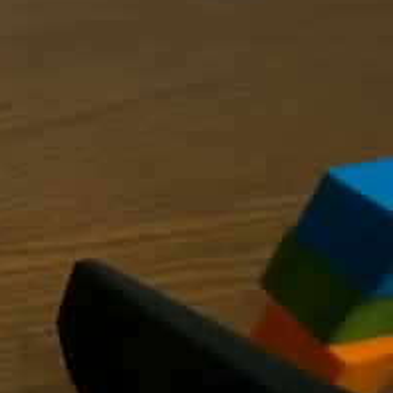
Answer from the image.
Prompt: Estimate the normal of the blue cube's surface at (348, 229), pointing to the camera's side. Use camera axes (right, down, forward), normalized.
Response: [-0.69, 0.09, -0.72]

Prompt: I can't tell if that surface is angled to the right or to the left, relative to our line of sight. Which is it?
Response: to the left

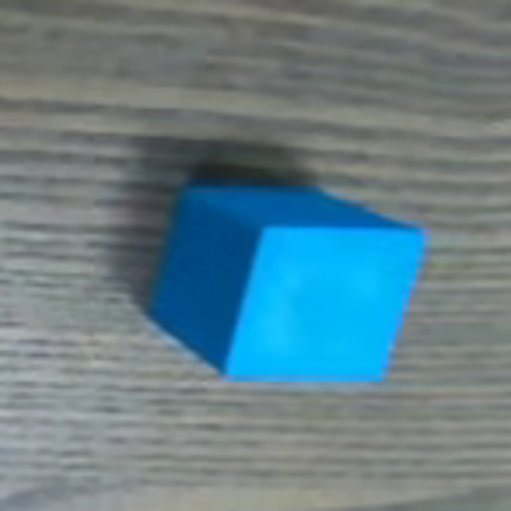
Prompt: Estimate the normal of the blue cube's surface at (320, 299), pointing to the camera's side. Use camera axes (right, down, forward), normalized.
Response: [0.46, 0.28, -0.84]

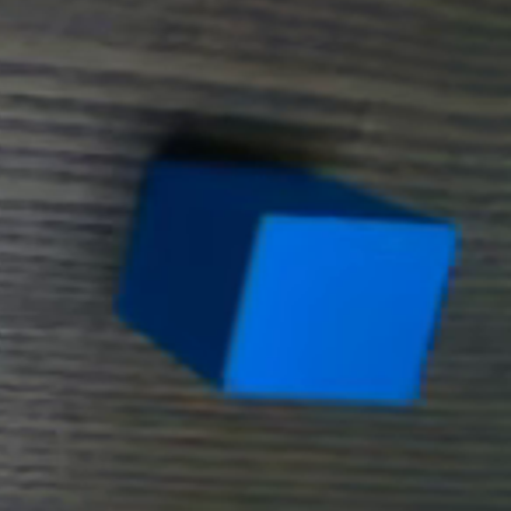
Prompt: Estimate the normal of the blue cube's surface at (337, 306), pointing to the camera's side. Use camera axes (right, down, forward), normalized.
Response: [0.50, 0.29, -0.81]

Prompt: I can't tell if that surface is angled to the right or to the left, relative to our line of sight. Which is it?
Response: to the right

